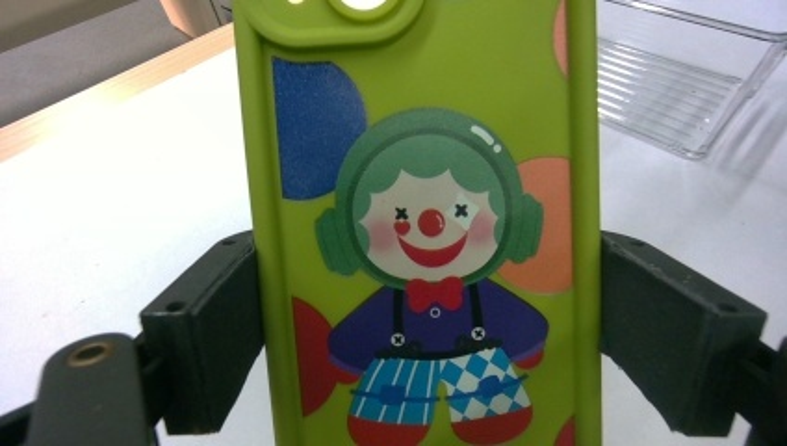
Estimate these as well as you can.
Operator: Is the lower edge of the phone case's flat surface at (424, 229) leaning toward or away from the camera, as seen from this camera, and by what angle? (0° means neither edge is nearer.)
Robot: 8 deg away from the camera.
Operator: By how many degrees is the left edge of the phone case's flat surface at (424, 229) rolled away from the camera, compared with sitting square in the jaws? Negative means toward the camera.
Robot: -1
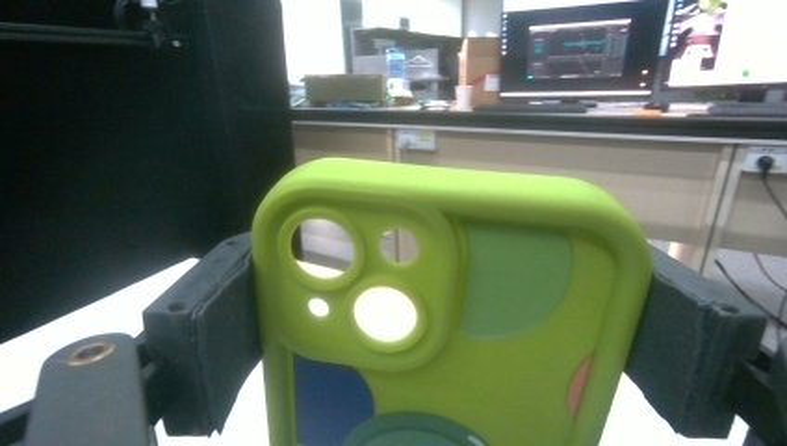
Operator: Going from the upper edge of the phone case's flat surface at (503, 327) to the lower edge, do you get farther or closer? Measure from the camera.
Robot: Farther.
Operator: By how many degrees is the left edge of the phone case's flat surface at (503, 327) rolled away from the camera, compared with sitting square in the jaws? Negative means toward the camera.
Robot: 5
